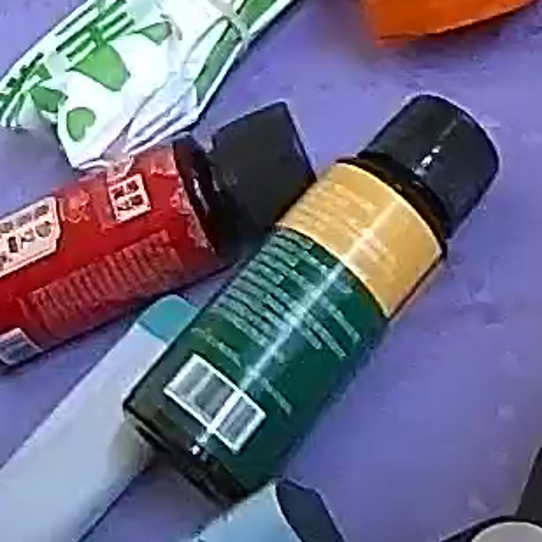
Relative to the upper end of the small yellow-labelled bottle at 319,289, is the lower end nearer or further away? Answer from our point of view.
nearer
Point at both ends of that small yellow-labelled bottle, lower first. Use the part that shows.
173,464 and 471,117
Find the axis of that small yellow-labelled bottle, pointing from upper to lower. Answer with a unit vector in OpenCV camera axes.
x=-0.65, y=0.70, z=-0.29
